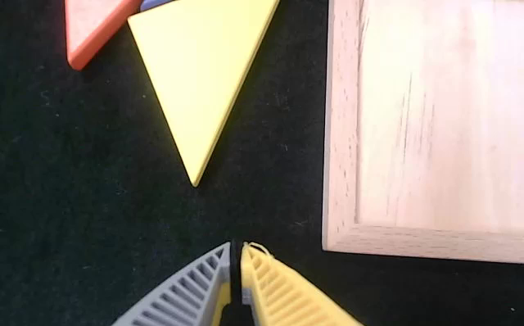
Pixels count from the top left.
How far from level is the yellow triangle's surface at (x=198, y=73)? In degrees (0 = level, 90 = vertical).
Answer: 1°
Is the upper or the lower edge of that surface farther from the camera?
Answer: The upper edge
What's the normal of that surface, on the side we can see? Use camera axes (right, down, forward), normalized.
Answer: (0.04, -0.21, -0.98)
